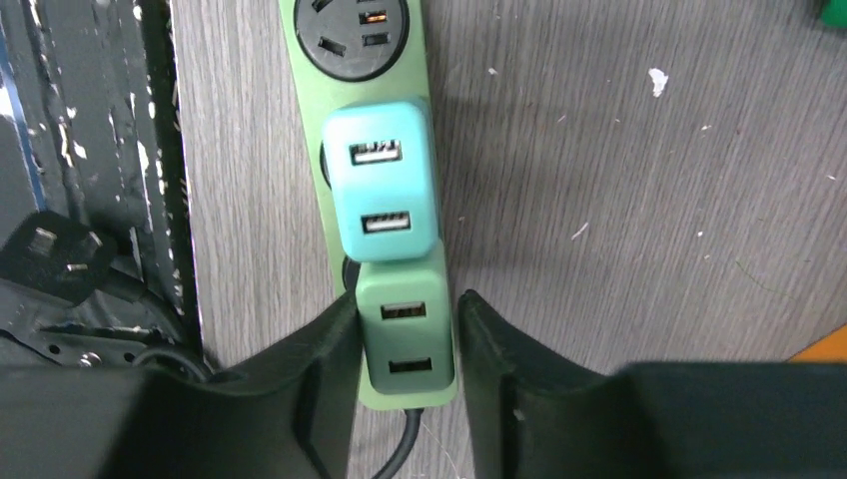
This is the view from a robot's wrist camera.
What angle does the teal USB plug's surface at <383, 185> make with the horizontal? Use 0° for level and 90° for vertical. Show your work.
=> Normal (right, down, forward): (0.02, 0.33, -0.95)
Up: (-0.06, 0.35, -0.93)
Result: 5 deg
